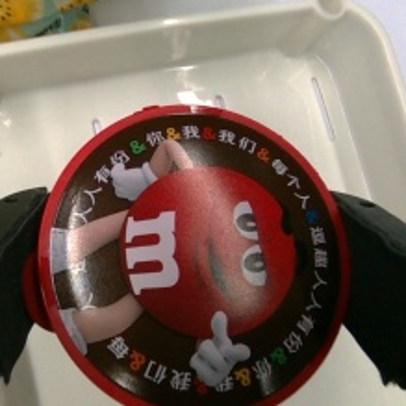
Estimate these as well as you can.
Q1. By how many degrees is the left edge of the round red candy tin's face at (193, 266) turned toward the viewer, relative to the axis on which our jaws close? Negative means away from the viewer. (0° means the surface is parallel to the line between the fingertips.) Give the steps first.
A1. Normal (right, down, forward): x=0.21, y=-0.12, z=-0.97
Line between the fingertips: x=0.99, y=0.00, z=0.16
Result: 3

